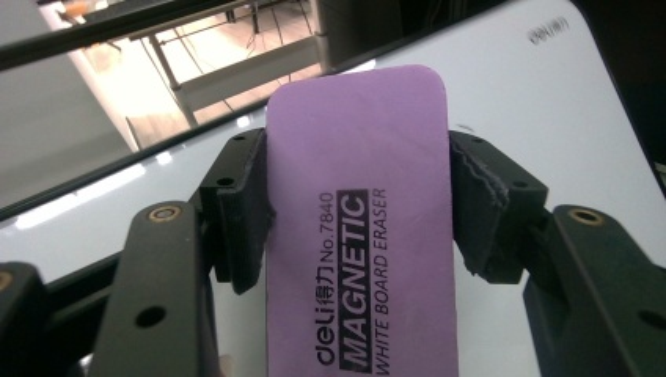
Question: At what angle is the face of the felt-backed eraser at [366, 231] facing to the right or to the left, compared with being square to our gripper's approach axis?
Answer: To the left by 9 degrees

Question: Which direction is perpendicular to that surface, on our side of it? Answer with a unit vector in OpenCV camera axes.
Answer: (-0.16, -0.05, -0.99)

